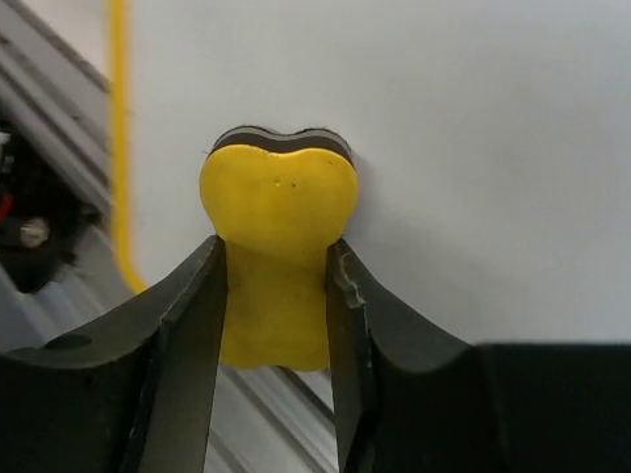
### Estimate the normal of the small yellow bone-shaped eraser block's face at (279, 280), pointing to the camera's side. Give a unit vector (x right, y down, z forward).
[-0.01, 0.52, -0.85]

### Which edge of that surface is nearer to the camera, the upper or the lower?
the upper edge

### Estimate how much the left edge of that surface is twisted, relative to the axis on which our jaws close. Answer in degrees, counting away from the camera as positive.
2

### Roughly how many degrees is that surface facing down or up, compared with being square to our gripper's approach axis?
24° up

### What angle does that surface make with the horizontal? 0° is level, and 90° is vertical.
45°

